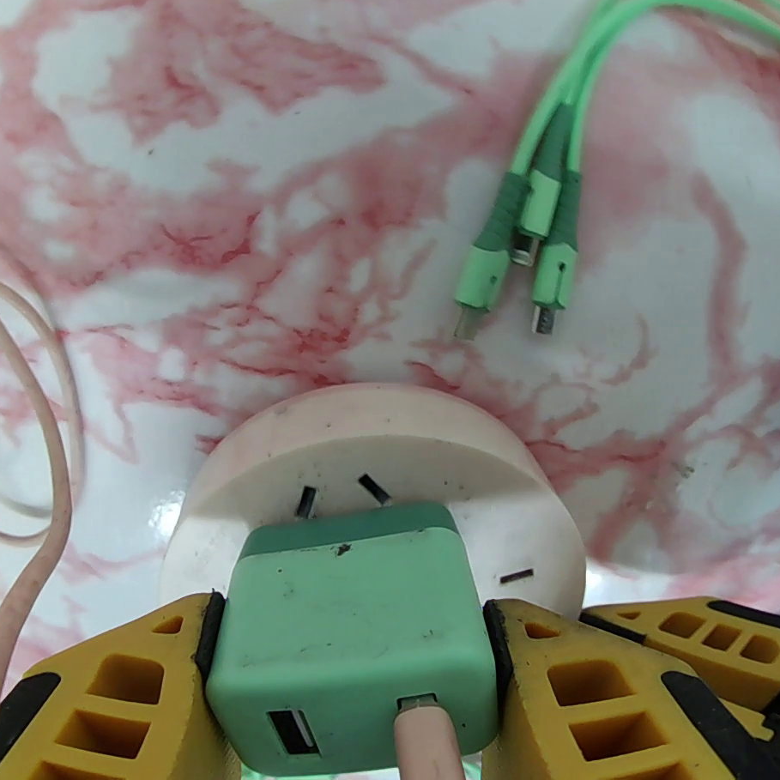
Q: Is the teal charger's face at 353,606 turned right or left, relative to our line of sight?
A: Left.
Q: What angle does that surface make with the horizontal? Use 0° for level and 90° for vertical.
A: 89 degrees.
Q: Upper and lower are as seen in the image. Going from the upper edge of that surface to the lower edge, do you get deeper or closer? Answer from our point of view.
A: Closer.
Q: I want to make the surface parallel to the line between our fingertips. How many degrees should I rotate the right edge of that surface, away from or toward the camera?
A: Turn it 9 degrees away from the camera.
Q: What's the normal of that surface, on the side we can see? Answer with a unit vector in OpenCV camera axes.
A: x=-0.13, y=-0.94, z=-0.33
